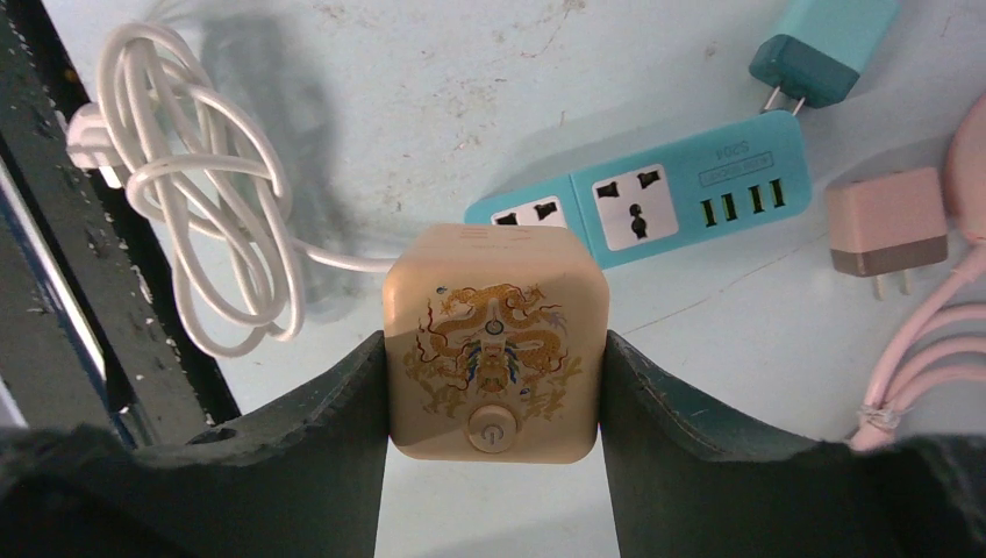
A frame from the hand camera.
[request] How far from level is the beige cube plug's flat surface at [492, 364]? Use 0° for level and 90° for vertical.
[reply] 6 degrees
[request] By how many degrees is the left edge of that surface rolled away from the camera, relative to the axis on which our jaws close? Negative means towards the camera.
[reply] 0
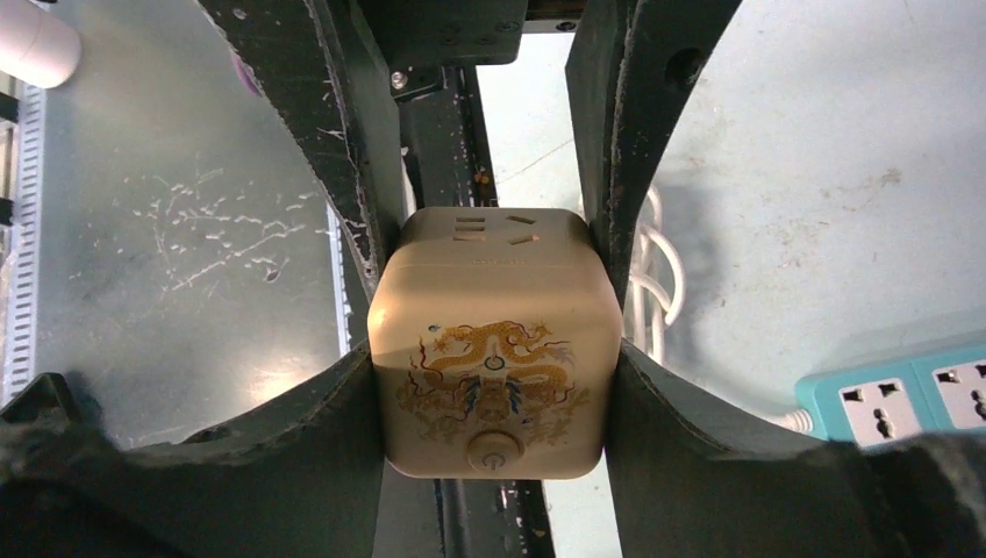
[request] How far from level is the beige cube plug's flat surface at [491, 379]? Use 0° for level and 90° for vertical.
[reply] 40 degrees
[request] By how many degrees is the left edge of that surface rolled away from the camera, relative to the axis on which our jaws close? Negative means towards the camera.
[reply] 0
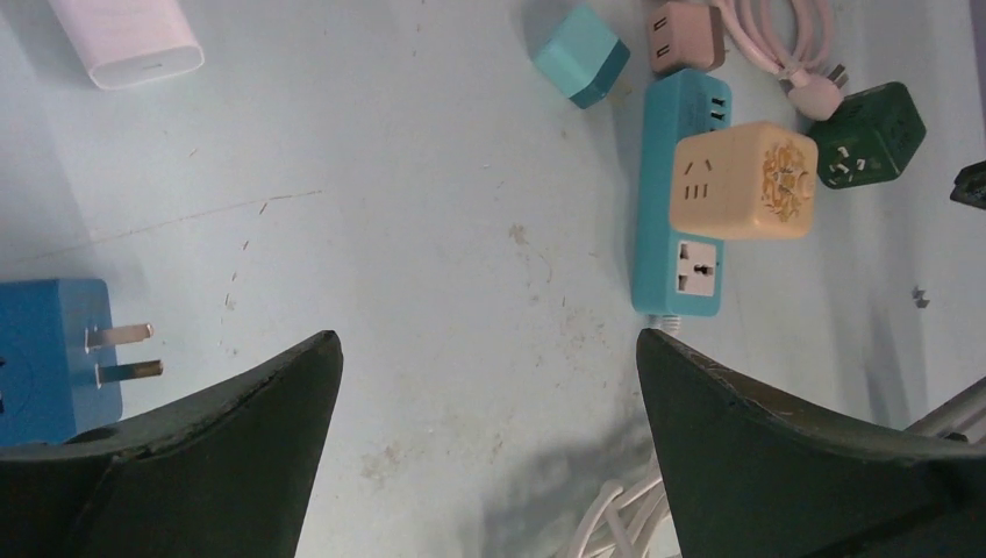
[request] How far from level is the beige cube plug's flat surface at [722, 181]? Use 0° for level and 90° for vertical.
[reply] 84 degrees
